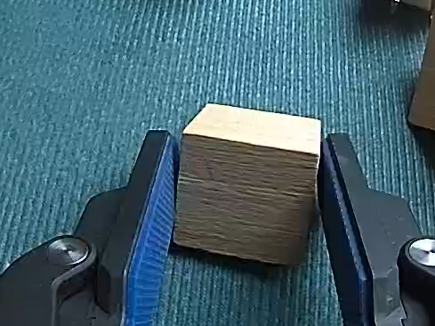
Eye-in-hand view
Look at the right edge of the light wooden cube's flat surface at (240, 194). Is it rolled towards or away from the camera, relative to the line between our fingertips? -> towards the camera
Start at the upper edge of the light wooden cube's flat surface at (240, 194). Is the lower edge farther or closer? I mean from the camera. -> farther
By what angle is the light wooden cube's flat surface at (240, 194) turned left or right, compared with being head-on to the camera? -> 11 degrees left
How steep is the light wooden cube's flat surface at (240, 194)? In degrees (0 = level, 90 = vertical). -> 46 degrees
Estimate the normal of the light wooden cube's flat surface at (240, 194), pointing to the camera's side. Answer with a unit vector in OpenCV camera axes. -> [-0.21, 0.34, -0.92]
